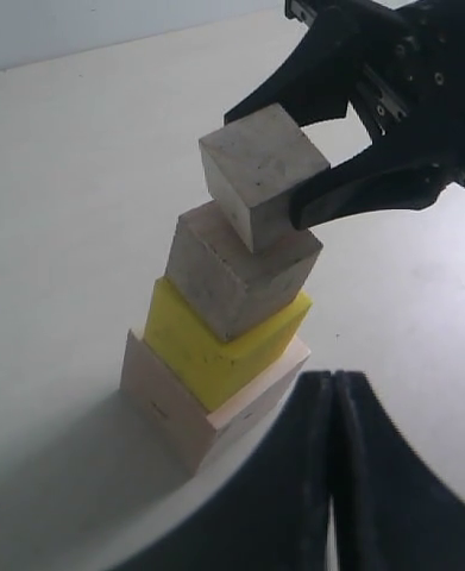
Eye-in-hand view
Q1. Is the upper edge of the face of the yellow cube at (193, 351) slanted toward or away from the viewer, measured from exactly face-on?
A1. Toward the viewer

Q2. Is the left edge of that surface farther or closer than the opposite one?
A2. Farther

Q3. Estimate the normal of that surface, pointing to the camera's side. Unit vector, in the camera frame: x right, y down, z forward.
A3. [-0.72, 0.44, -0.54]

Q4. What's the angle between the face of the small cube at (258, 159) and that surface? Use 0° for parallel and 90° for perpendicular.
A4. 67°

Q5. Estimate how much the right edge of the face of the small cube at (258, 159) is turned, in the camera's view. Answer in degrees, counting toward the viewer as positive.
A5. 0

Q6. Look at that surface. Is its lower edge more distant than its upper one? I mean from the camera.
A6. No

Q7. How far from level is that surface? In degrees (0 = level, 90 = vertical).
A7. 20°

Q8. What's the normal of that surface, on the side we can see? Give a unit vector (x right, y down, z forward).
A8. [-0.05, -0.34, -0.94]

